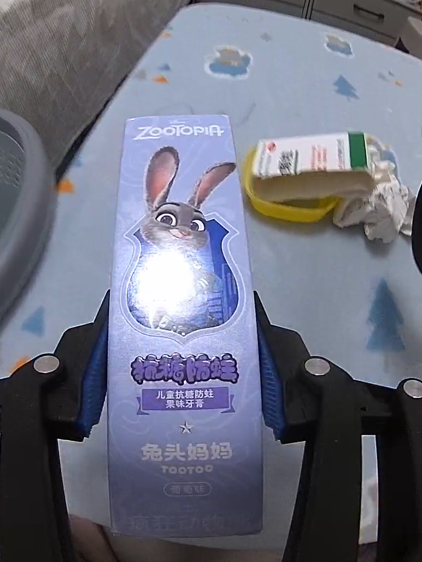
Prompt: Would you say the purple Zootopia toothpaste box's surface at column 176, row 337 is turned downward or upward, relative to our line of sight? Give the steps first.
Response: Normal (right, down, forward): [0.07, -0.32, -0.94]
Result: upward

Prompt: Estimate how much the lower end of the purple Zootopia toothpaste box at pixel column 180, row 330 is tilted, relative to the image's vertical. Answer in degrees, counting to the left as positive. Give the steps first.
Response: Ends: lower column 186, row 538; upper column 175, row 116
Result: -2

